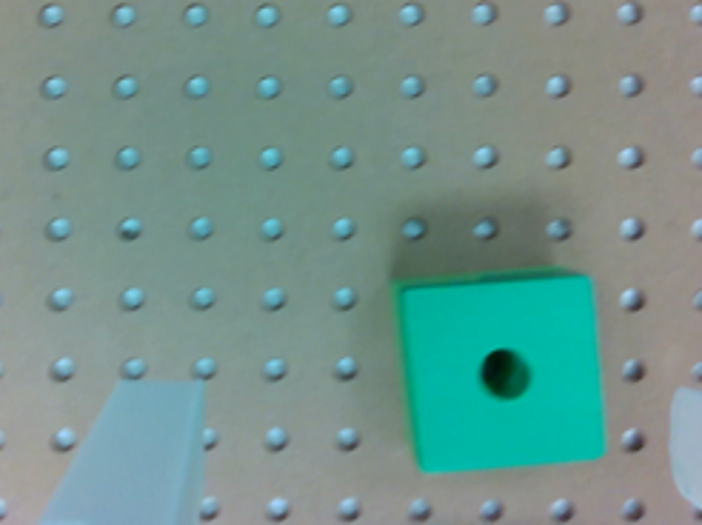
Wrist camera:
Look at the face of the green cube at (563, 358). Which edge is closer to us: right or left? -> Left.
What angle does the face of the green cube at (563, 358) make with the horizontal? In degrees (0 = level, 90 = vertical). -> 0 degrees.
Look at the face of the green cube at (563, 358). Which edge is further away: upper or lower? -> Lower.
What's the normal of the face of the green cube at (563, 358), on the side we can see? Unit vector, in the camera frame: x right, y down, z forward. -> [0.12, 0.10, -0.99]
